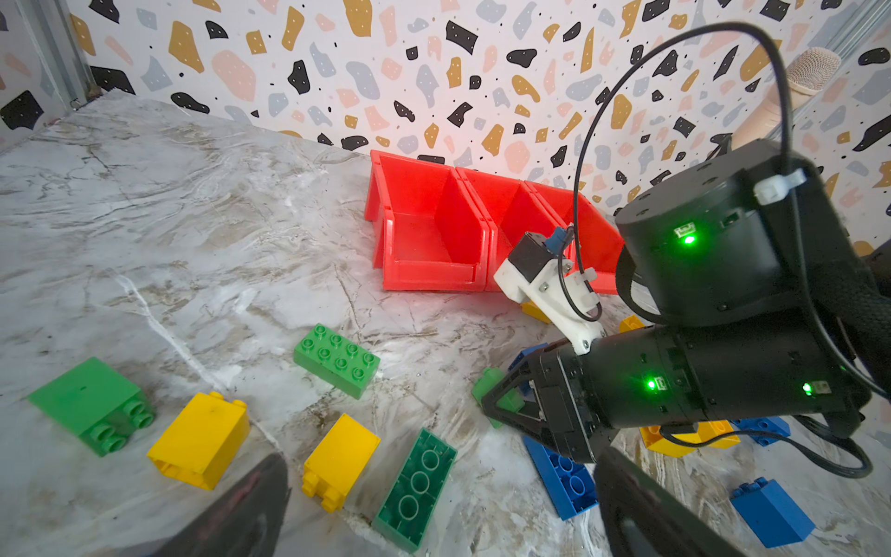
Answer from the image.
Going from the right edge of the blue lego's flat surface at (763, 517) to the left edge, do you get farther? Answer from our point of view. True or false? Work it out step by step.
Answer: Normal (right, down, forward): (-0.88, 0.02, -0.47)
Result: True
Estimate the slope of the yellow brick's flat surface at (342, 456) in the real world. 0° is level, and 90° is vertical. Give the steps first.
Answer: Normal (right, down, forward): (0.31, -0.73, -0.60)
Up: (0.31, -0.71, -0.63)
Result: 2°
